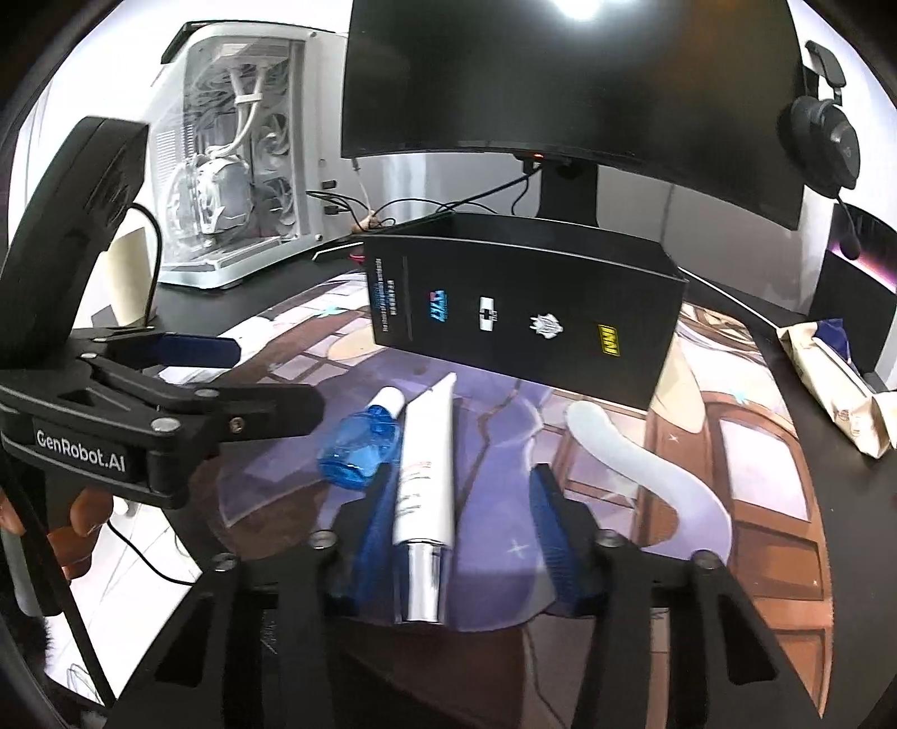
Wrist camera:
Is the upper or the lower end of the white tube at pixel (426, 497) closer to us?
Lower

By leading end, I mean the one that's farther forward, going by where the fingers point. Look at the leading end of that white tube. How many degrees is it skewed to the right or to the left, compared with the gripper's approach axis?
2 deg left

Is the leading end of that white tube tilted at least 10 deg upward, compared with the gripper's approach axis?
Yep

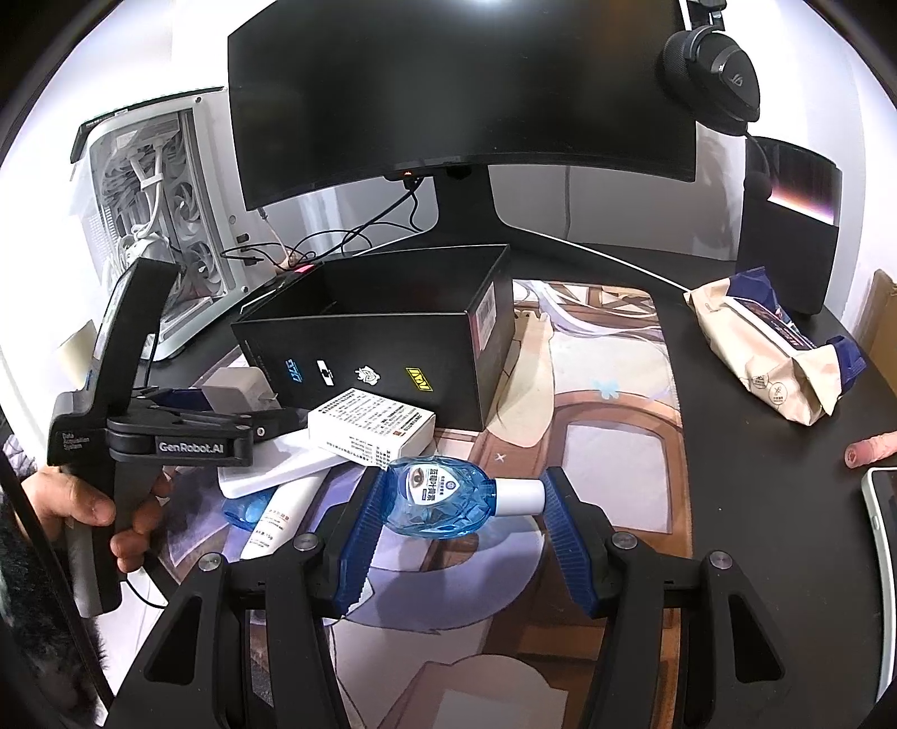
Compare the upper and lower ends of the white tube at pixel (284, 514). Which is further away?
Upper

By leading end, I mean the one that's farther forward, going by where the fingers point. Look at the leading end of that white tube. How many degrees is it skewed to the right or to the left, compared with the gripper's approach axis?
17 deg right

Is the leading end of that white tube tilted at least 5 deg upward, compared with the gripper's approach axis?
Yep

